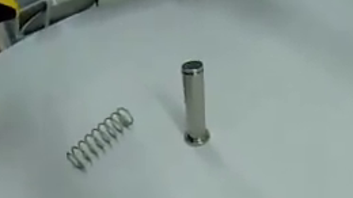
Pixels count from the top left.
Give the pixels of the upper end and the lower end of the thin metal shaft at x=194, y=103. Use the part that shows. x=192, y=61 and x=197, y=145
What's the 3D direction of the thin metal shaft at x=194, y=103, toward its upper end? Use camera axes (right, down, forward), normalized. [-0.09, -0.78, -0.62]
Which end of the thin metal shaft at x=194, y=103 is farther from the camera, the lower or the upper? The lower end.
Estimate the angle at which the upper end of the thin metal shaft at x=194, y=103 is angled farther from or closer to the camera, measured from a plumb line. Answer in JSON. {"direction": "closer", "degrees": 3}
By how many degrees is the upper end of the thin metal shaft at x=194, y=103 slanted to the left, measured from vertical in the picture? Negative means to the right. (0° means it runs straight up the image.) 3
